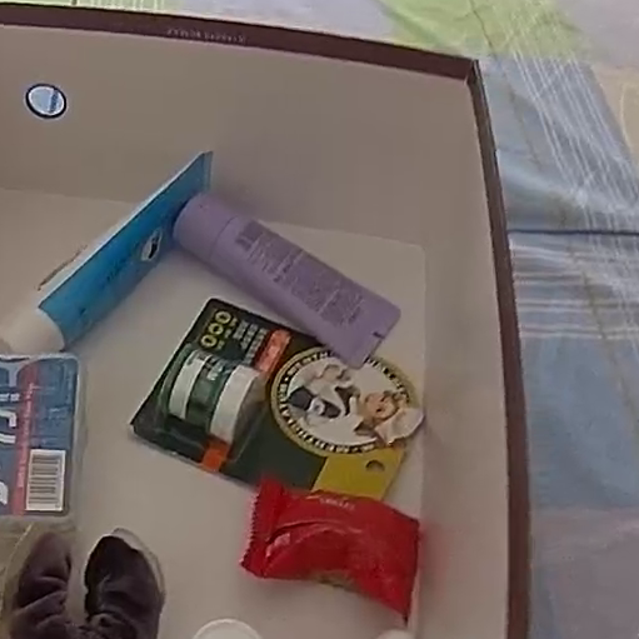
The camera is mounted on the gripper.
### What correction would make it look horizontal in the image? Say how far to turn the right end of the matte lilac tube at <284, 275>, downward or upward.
Turn it 33 deg up.

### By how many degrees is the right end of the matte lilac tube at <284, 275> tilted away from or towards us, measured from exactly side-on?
6 deg towards.

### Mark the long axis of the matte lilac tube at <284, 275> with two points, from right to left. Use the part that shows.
<384, 344> and <181, 209>

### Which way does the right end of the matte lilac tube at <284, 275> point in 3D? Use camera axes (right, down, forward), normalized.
(0.83, 0.56, -0.05)

